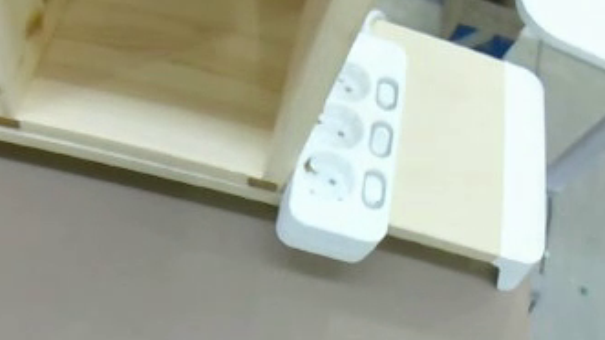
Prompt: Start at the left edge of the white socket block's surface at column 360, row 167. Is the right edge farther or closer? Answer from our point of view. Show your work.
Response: Normal (right, down, forward): (0.19, -0.50, -0.84)
Result: farther

